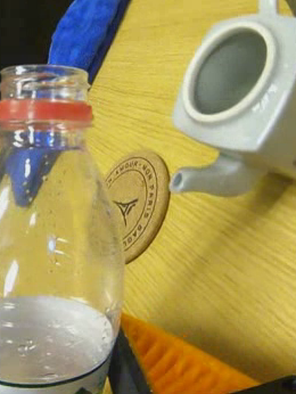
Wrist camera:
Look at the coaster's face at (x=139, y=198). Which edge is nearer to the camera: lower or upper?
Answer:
lower
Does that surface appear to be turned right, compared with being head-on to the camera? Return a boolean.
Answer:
false
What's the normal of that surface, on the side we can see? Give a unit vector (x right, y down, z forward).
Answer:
(-0.73, -0.27, -0.62)
